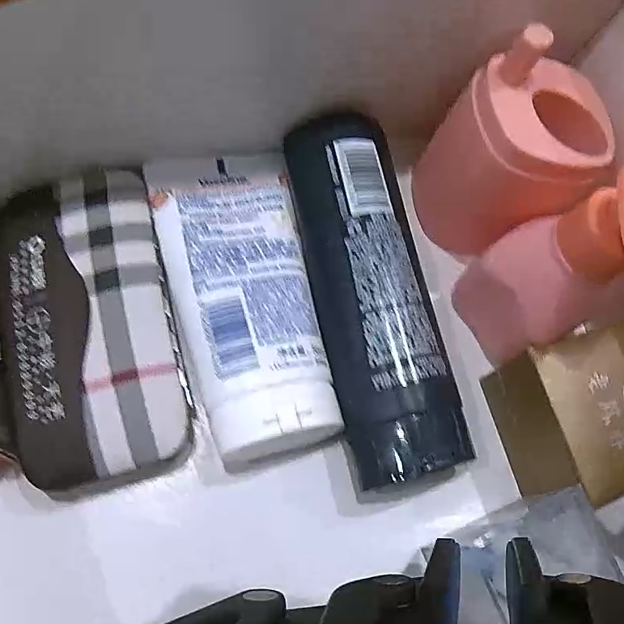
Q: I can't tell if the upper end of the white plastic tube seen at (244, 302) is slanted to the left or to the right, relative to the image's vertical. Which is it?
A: left
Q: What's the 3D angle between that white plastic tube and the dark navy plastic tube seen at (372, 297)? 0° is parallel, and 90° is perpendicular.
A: 11°
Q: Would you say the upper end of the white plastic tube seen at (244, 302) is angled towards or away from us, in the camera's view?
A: away
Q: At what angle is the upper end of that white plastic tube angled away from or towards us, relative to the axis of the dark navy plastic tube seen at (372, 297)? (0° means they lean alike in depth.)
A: away by 11°
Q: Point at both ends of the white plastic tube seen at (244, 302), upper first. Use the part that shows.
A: (214, 149) and (283, 454)
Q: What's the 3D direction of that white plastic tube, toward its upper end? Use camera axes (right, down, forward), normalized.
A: x=-0.26, y=-0.85, z=0.45
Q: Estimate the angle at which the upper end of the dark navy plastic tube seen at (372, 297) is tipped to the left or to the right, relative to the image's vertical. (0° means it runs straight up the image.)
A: left by 15°
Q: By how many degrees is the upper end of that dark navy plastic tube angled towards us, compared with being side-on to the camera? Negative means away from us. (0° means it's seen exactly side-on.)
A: -17
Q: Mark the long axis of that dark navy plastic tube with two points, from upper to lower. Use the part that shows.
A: (324, 113) and (425, 481)
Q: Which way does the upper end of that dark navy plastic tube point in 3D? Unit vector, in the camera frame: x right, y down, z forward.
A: x=-0.24, y=-0.93, z=0.27
